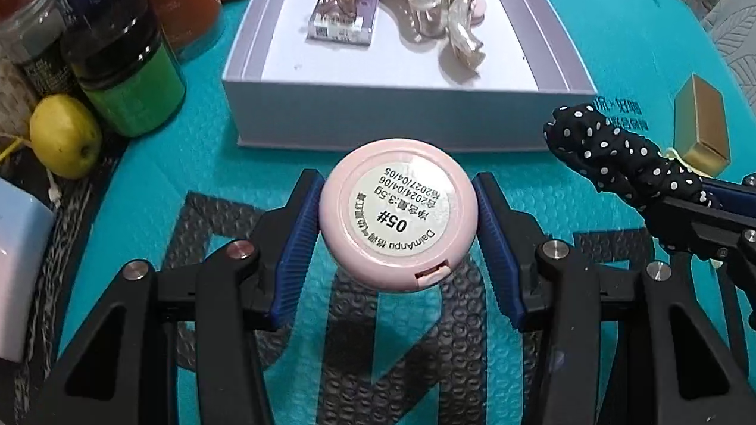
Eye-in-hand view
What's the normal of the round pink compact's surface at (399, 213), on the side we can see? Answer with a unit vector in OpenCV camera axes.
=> (0.00, -0.29, -0.96)
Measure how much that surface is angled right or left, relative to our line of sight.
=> 3° right
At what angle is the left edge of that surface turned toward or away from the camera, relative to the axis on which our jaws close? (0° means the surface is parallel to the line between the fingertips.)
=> 1° toward
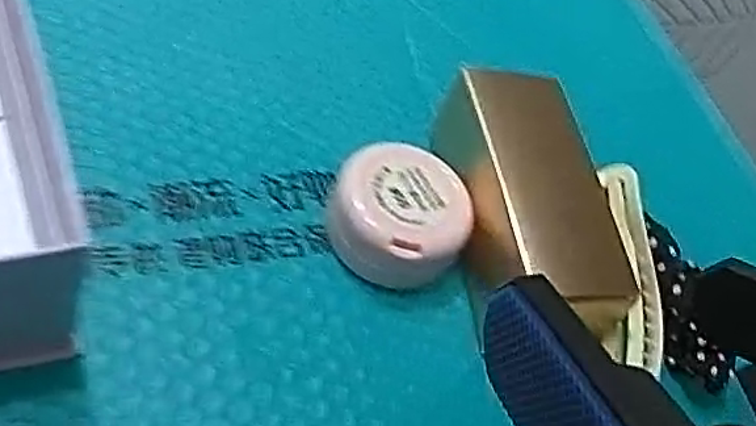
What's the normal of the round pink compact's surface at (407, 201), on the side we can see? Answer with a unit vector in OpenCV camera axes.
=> (0.33, -0.55, -0.77)
